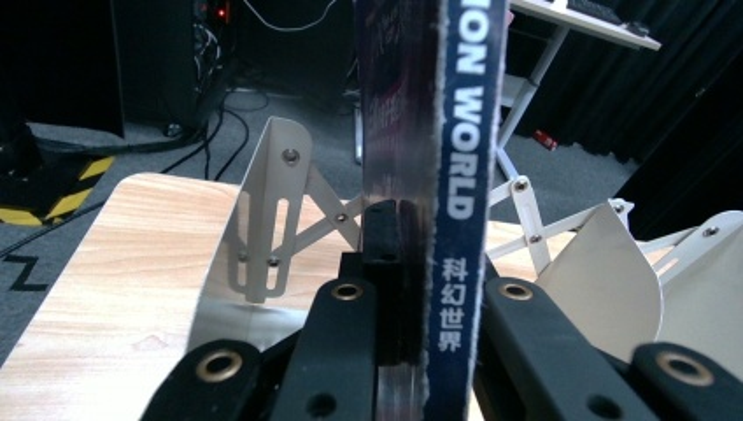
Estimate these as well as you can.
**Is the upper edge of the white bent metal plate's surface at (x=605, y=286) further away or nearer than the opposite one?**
Further away

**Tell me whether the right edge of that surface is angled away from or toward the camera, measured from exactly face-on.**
Toward

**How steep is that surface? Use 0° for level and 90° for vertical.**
89 degrees

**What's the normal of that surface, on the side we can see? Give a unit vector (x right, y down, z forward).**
(-0.97, -0.20, -0.14)

